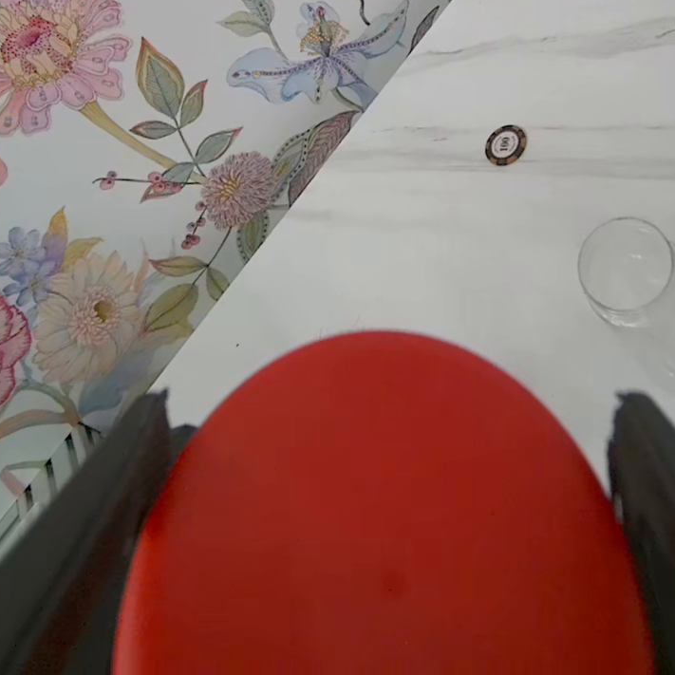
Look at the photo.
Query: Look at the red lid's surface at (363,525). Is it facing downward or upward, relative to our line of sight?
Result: up
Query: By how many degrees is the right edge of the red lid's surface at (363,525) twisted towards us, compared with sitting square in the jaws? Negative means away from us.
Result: 0
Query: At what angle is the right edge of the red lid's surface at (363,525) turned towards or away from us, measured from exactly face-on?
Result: 2 degrees towards
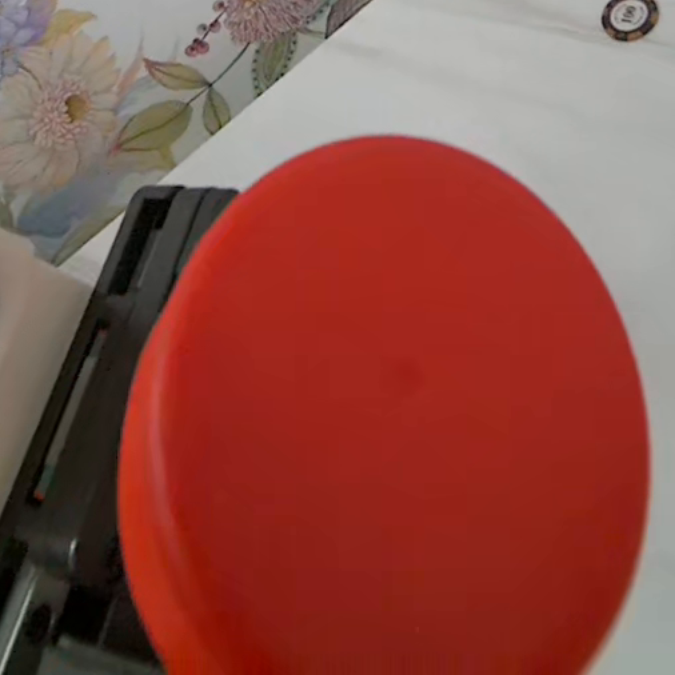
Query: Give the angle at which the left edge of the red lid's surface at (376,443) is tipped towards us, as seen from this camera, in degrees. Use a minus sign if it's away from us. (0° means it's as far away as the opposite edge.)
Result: 8
